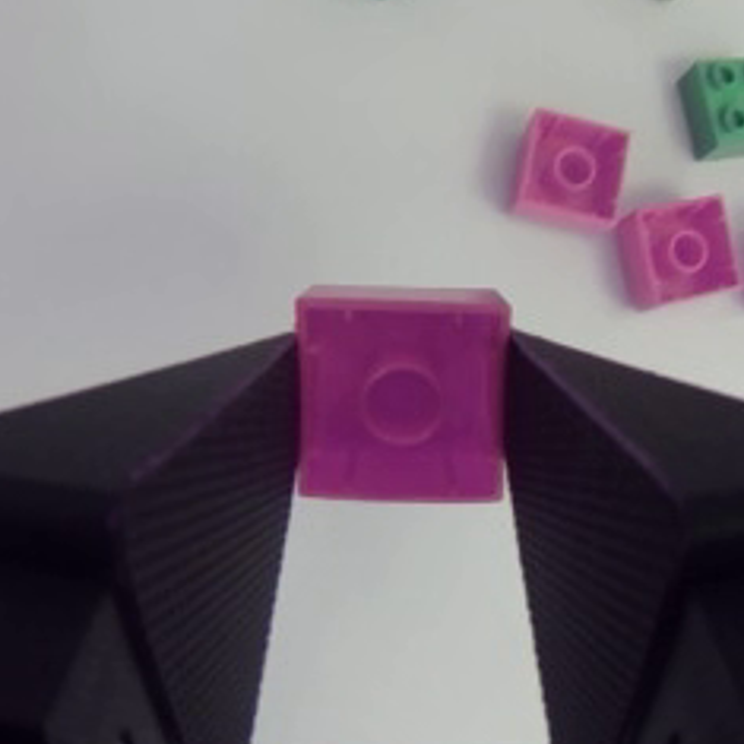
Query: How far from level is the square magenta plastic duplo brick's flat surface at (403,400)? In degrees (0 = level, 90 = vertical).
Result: 16°
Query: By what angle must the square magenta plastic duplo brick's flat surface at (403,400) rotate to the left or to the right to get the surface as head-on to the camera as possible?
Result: Turn it to the right by 2°
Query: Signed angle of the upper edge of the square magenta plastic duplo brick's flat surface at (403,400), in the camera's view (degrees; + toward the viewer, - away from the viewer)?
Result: 18
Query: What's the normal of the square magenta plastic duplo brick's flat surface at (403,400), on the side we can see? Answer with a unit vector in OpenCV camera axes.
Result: x=-0.07, y=0.27, z=-0.96
